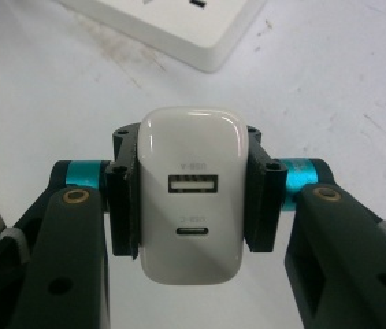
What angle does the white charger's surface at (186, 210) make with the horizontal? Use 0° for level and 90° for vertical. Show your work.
Normal (right, down, forward): [0.06, 0.18, -0.98]
Up: [-0.10, -0.26, -0.96]
Result: 28 degrees

